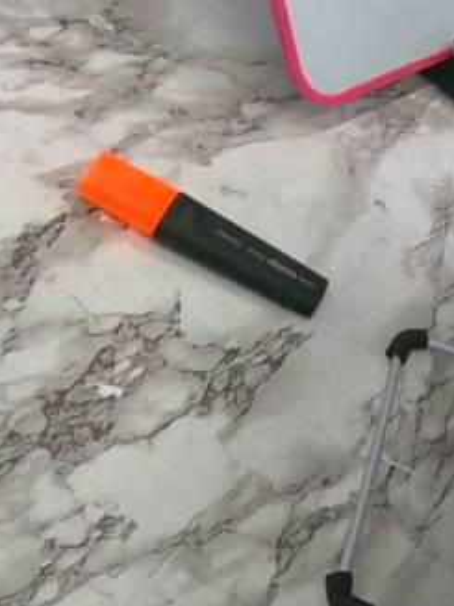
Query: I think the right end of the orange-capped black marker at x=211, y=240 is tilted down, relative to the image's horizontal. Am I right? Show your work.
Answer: Ends: right x=320, y=300; left x=85, y=171
Result: Yes.
